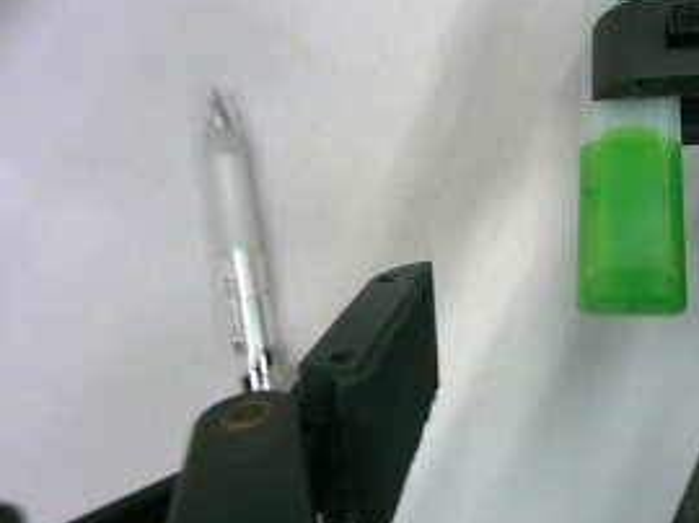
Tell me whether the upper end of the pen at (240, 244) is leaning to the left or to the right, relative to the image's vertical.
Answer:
left
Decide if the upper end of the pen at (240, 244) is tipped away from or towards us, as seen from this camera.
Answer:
away
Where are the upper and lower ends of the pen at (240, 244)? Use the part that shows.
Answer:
(218, 91) and (261, 391)
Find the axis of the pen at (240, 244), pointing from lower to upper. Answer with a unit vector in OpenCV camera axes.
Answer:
x=-0.16, y=-0.96, z=0.21
